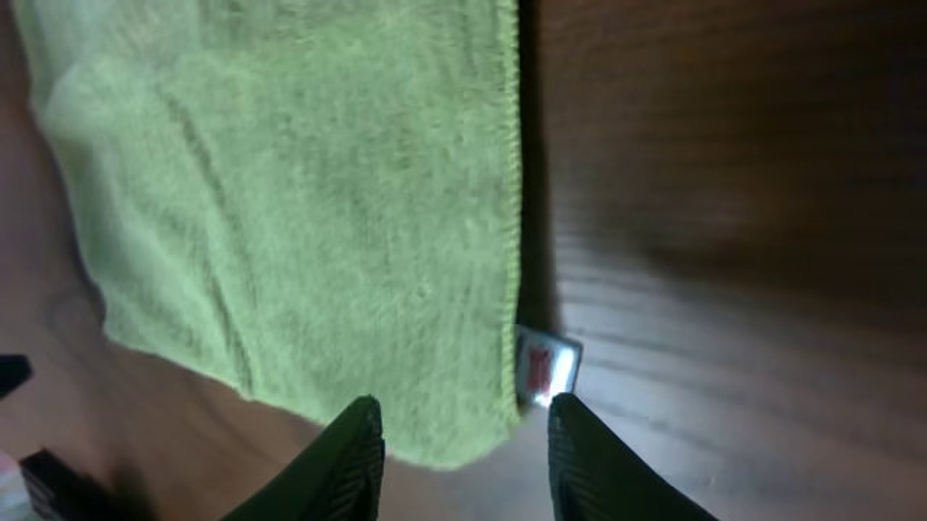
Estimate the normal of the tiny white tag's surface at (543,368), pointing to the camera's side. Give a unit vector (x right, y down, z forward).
x=-0.51, y=0.25, z=-0.82
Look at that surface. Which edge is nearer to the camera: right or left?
Right.
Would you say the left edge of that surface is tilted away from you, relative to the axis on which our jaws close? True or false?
True.
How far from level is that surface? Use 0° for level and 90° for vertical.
0 deg.
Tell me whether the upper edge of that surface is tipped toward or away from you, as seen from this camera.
Toward.
